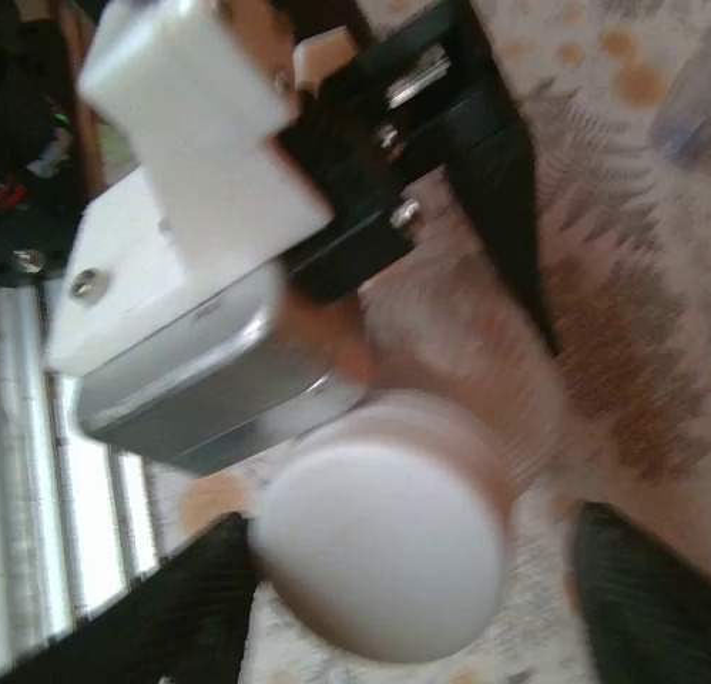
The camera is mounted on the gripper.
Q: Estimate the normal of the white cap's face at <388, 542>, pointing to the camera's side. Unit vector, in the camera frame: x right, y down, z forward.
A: x=-0.22, y=0.15, z=-0.96
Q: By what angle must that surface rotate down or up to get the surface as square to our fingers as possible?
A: turn it down by 18 degrees
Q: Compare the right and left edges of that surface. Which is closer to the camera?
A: the right edge
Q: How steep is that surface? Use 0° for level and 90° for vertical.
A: 28 degrees
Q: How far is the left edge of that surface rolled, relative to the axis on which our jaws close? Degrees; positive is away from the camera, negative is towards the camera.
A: 7
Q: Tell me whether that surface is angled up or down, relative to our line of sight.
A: down
